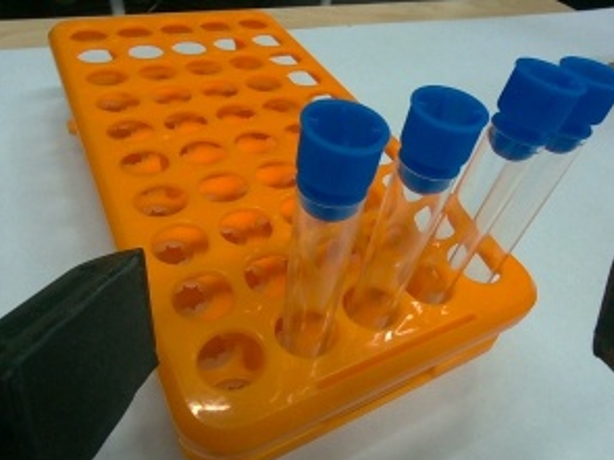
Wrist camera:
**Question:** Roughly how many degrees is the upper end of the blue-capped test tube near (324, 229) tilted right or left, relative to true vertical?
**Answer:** 1 degree left

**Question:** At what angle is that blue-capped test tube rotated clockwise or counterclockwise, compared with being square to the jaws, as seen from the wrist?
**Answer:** 9 degrees clockwise

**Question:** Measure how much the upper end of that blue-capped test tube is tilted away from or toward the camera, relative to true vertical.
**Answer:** 3 degrees toward the camera

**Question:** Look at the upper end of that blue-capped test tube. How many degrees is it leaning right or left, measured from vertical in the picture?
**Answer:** 10 degrees right

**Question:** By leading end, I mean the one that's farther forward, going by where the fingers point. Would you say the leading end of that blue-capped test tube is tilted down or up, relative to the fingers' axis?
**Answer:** Down

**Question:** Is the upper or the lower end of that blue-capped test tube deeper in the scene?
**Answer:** The lower end

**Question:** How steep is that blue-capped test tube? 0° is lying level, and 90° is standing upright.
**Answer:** 87 degrees

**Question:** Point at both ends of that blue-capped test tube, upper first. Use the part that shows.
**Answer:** (347, 101) and (301, 356)

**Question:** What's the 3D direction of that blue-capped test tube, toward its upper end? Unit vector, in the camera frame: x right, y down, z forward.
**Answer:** x=0.09, y=-0.66, z=-0.74

